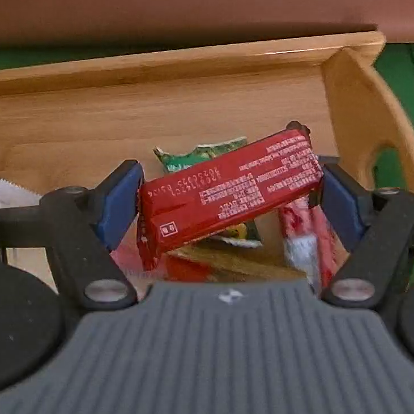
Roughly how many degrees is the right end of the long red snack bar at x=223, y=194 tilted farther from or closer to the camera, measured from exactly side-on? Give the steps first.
Ends: right x=318, y=154; left x=126, y=229
Axis, left to right (right, down, forward): (0.93, -0.37, 0.09)
Result: 8° farther
